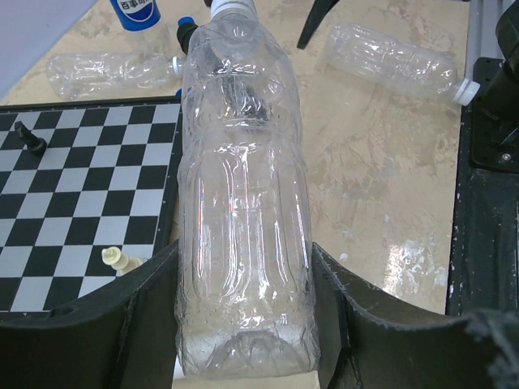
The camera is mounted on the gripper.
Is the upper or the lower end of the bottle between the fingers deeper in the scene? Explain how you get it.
Ends: upper (x=235, y=0); lower (x=252, y=378)
Axis, lower to upper (right, down, forward): [-0.06, -0.92, 0.39]
Result: The upper end.
